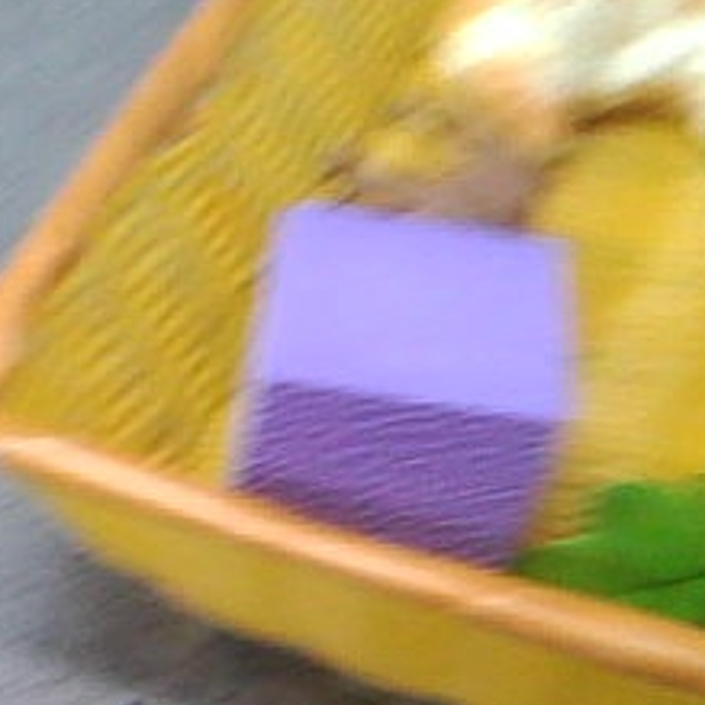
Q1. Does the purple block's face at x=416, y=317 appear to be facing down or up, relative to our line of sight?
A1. up

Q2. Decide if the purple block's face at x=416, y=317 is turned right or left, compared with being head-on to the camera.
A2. right

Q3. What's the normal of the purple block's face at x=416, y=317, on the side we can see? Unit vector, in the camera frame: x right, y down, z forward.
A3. (0.17, -0.75, -0.64)

